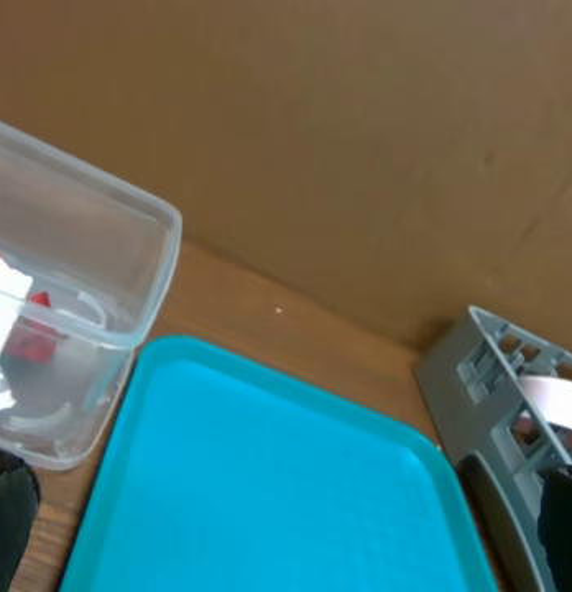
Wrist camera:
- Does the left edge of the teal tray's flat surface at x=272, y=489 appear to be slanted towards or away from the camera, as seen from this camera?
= towards the camera
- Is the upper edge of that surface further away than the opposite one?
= yes
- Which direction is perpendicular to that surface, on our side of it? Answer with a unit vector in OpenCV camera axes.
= x=0.48, y=-0.75, z=-0.44
